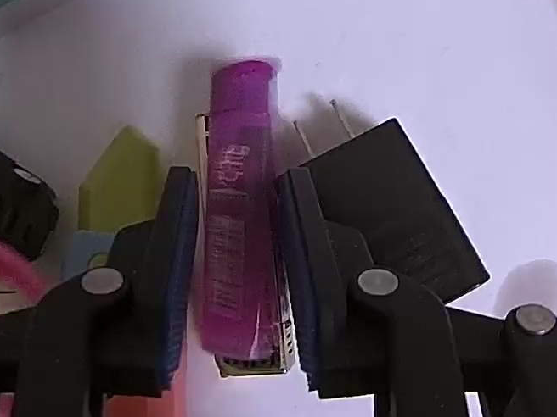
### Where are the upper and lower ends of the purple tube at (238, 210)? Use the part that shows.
(240, 60) and (235, 359)

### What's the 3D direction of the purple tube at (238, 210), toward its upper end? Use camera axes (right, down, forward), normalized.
x=0.00, y=-1.00, z=0.10

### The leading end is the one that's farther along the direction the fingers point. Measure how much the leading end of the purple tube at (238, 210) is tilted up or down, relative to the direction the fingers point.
Up by 52 degrees

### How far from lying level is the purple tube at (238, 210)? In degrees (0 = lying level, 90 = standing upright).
2 degrees

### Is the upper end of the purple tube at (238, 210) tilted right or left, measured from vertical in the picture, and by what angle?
Right by 1 degree

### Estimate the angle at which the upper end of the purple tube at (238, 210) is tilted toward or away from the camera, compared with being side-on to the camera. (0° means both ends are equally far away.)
Away by 6 degrees

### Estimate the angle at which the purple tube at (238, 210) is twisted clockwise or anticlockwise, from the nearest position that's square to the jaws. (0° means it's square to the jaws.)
Clockwise by 1 degree

